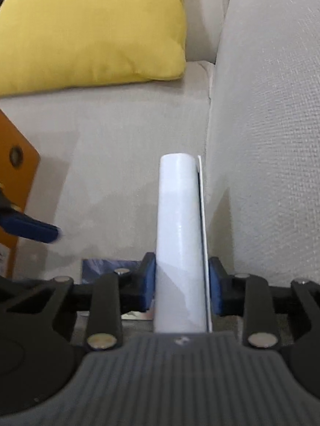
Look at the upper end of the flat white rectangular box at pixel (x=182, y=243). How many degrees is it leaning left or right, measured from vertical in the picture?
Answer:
0°
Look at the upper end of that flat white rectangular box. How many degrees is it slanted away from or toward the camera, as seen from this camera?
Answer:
away from the camera by 27°
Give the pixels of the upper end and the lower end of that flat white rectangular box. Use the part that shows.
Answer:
(x=182, y=153) and (x=181, y=333)
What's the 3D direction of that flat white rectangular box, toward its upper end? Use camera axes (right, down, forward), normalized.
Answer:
[0.05, -0.86, 0.50]
